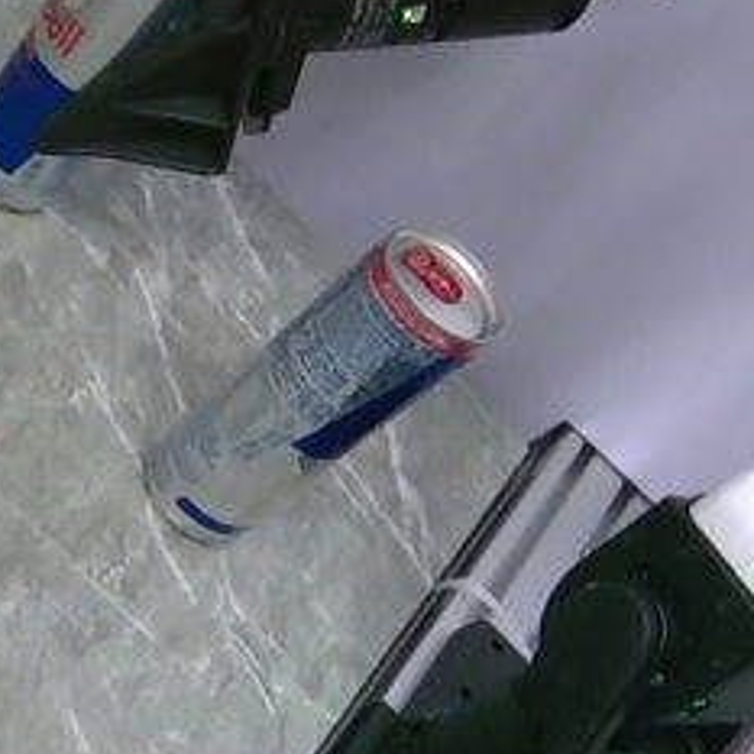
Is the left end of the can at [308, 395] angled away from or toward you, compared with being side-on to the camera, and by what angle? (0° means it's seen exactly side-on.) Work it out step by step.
Ends: left [164, 518]; right [472, 255]
Axis, right to left (right, down, forward): x=-0.67, y=0.58, z=0.46
Result: Away by 30 degrees
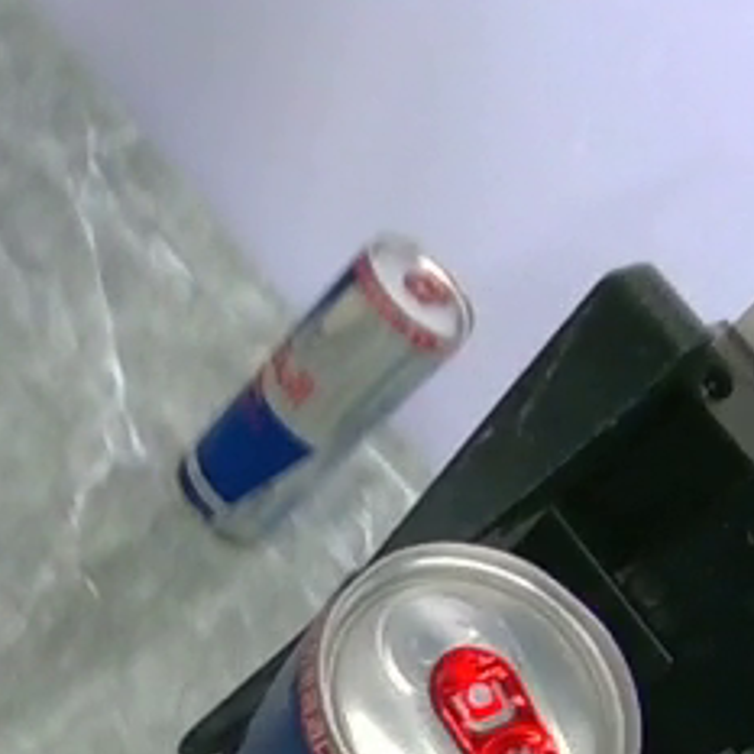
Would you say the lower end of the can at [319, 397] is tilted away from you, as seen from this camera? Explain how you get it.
Ends: lower [207, 522]; upper [438, 264]
Axis, upper to lower (right, down, forward): x=-0.62, y=0.66, z=0.43
Result: Yes
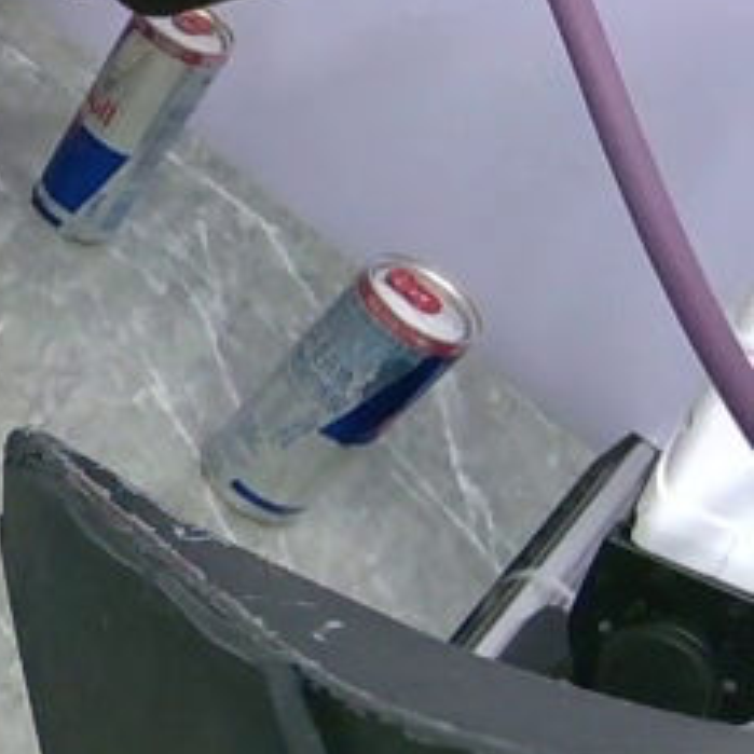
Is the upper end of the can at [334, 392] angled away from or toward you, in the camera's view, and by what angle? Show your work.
Ends: upper [444, 275]; lower [230, 503]
Axis, lower to upper (right, down, forward): x=0.56, y=-0.65, z=-0.52
Result: Toward by 33 degrees
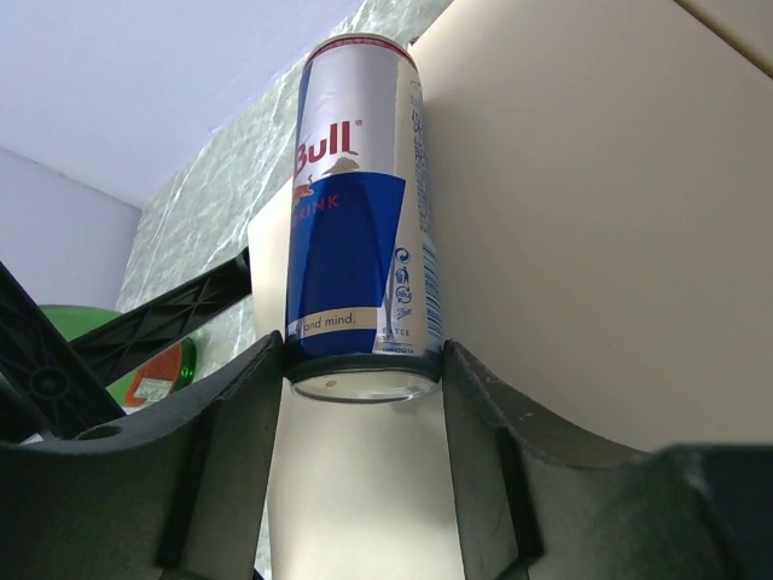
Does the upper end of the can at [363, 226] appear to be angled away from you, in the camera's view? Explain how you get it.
Ends: upper [363, 34]; lower [364, 402]
Axis, lower to upper (right, down, forward): x=-0.02, y=-0.92, z=0.39
Result: Yes
